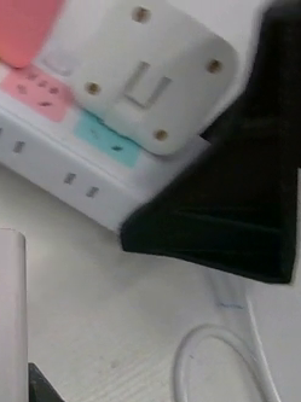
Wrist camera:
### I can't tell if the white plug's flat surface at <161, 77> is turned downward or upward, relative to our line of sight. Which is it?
Down.

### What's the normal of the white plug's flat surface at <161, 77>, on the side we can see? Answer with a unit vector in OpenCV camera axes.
x=-0.02, y=0.42, z=-0.91

